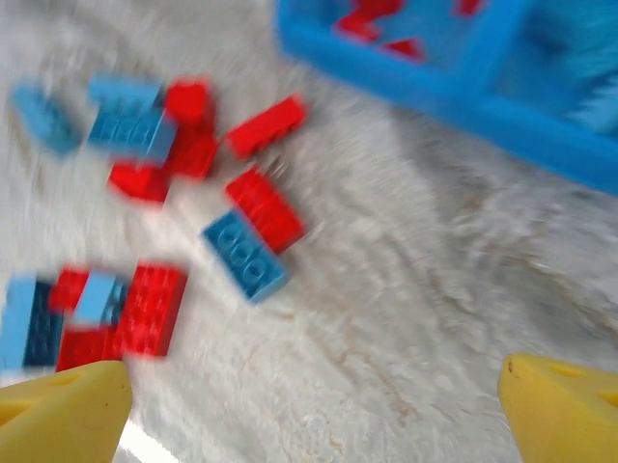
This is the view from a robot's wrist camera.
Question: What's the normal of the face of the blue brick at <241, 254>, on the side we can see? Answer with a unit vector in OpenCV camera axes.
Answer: x=-0.08, y=-0.29, z=-0.95

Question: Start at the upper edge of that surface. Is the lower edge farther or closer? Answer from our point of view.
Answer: closer

